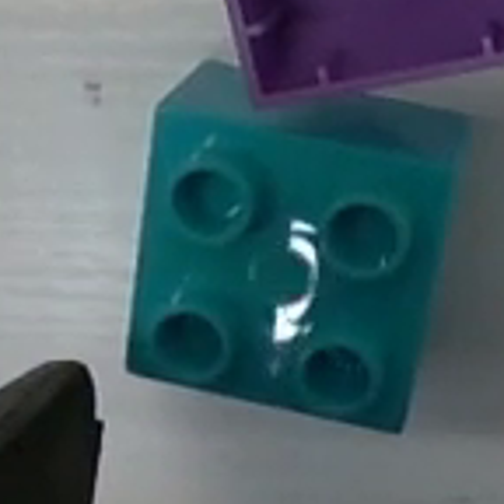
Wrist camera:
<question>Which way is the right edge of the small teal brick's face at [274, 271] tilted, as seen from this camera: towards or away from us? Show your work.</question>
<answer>Normal (right, down, forward): x=-0.21, y=0.35, z=-0.92
Result: Towards.</answer>
